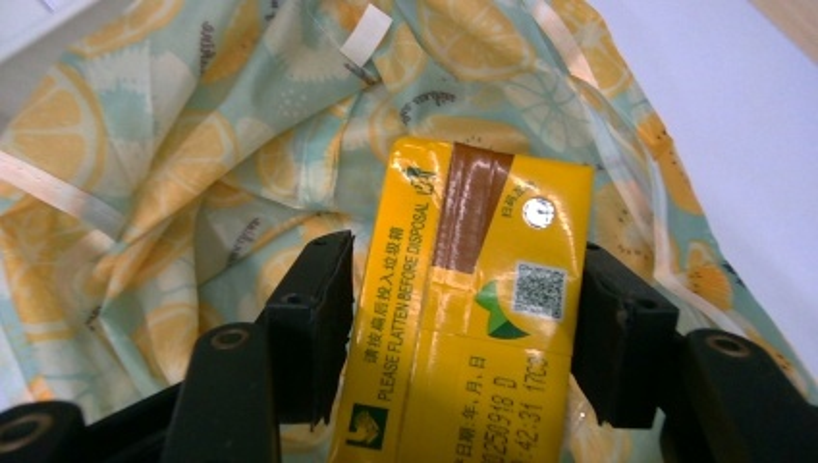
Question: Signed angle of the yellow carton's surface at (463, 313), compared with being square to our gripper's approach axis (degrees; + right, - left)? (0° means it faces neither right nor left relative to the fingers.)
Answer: 0

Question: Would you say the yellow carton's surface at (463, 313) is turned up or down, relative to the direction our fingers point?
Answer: up

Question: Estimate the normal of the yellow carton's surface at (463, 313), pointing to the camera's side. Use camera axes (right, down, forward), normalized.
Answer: [0.02, -0.17, -0.98]

